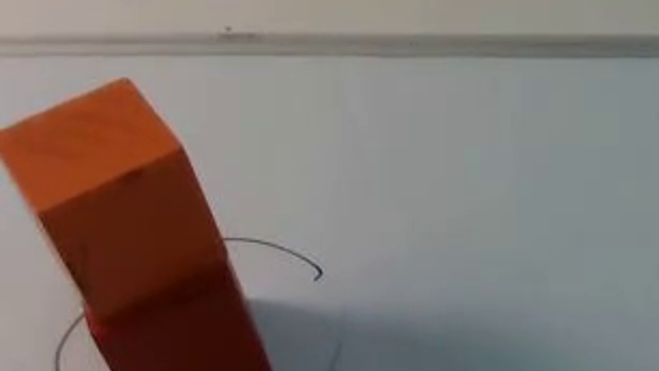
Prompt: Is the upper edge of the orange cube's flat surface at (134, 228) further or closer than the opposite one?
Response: Closer.

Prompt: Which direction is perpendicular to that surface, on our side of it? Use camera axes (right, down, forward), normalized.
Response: [0.35, 0.49, -0.80]

